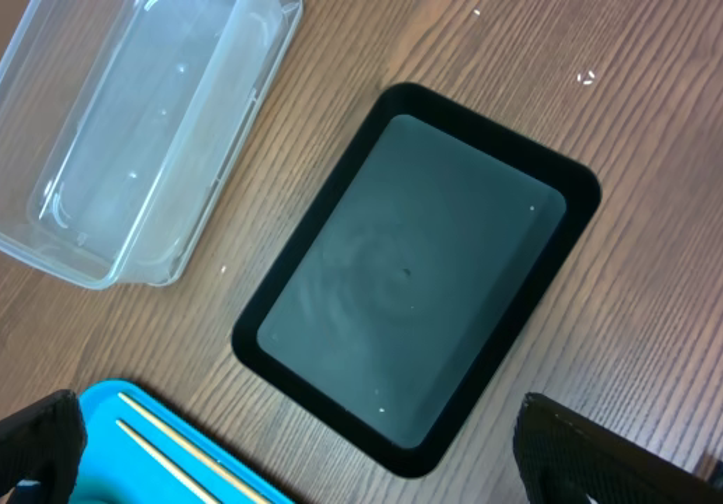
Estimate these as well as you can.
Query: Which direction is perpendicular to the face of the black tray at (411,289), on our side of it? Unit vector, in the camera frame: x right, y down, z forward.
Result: [-0.07, -0.13, -0.99]
